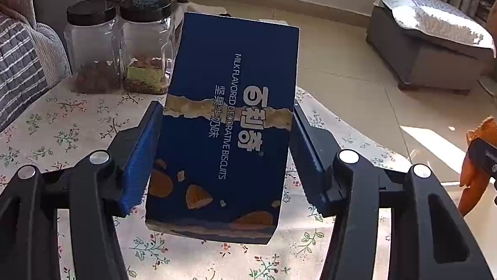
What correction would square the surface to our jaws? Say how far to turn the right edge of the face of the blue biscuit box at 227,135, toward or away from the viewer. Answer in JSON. {"turn": "toward", "degrees": 1}
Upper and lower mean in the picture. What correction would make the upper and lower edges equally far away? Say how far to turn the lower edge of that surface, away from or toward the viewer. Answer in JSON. {"turn": "away", "degrees": 5}
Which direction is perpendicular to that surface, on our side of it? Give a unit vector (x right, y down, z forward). (0.11, -0.07, -0.99)
